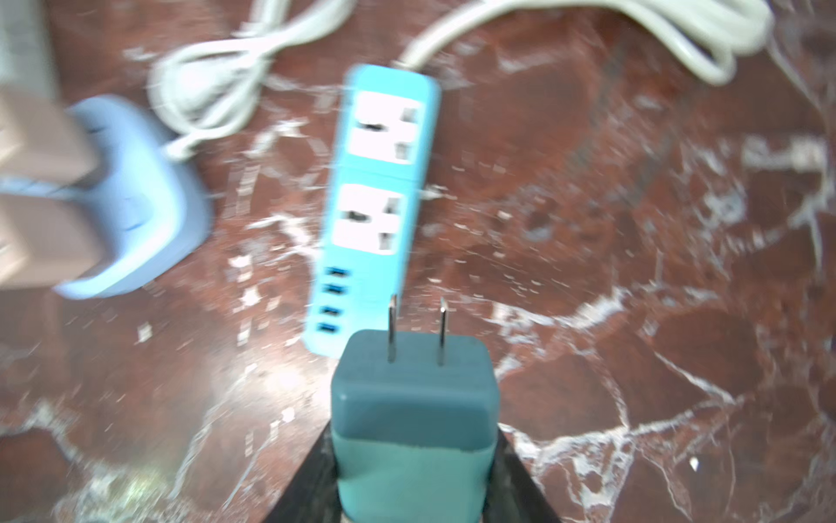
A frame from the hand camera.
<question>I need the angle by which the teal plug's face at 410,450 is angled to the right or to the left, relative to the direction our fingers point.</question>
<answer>5 degrees to the left.</answer>
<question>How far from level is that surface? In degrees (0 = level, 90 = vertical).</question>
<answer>14 degrees.</answer>
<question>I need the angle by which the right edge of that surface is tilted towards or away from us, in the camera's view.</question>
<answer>6 degrees towards us.</answer>
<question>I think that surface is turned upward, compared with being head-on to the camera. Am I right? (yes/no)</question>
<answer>No.</answer>
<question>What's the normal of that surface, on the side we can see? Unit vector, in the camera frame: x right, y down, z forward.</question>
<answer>[-0.04, 0.27, -0.96]</answer>
